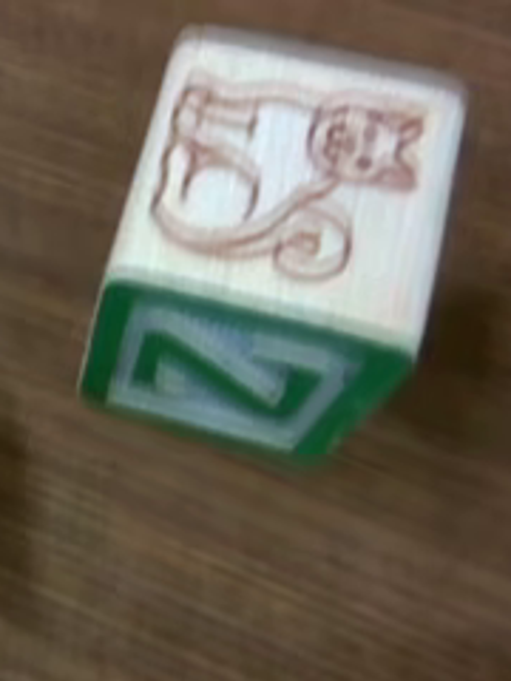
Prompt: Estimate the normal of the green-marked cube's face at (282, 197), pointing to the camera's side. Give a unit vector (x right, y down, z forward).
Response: [0.24, -0.45, -0.86]

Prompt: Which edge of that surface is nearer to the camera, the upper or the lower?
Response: lower

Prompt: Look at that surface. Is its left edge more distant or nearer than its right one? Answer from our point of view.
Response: nearer

